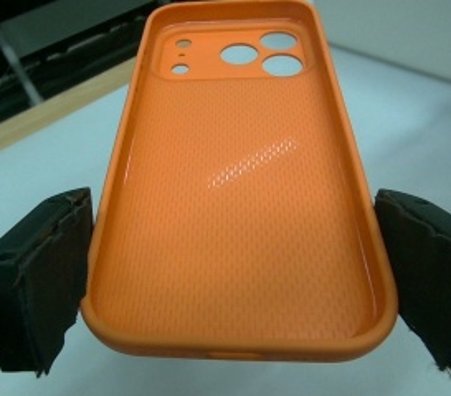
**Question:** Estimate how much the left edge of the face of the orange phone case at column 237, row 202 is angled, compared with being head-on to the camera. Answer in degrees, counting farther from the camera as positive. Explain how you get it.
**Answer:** Normal (right, down, forward): x=-0.04, y=-0.54, z=-0.84
Result: 1

